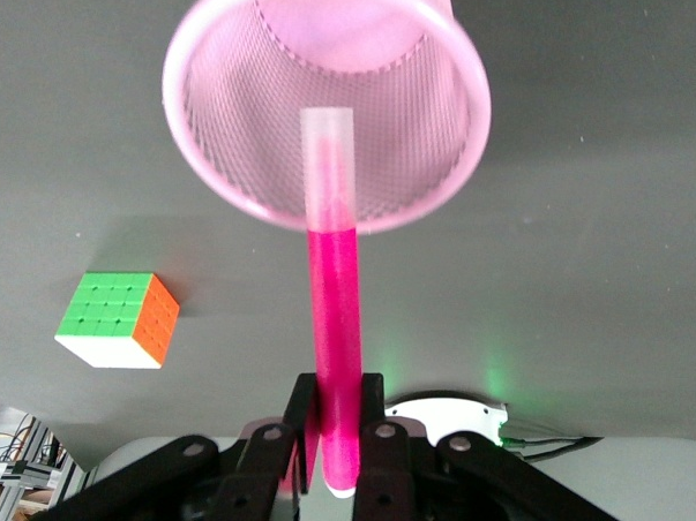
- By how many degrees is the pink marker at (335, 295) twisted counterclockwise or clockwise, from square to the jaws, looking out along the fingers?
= 0 degrees
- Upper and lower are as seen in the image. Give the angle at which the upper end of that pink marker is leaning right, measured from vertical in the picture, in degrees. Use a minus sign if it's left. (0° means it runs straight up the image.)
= -2
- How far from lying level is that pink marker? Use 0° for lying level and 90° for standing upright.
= 37 degrees
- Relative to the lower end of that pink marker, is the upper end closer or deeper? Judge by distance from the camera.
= closer
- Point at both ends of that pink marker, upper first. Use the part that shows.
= (327, 108) and (344, 497)
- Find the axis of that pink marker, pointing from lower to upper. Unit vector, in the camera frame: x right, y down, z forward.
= [-0.03, -0.95, -0.31]
